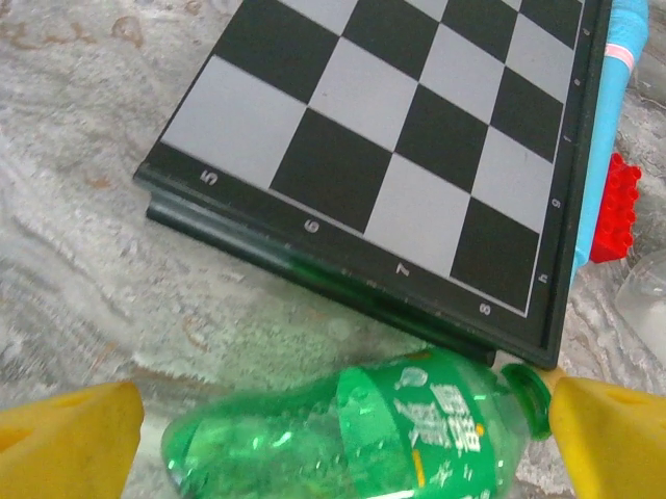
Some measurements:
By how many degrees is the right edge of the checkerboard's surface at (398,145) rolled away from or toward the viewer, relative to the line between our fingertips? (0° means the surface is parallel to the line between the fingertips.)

20° away from the viewer.

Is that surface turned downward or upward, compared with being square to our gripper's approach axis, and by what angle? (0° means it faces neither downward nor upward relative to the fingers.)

39° upward.

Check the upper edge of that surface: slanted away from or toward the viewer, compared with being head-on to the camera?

Away from the viewer.

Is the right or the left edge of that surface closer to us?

The left edge.

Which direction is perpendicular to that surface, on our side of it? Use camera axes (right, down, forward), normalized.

(0.32, -0.23, -0.92)

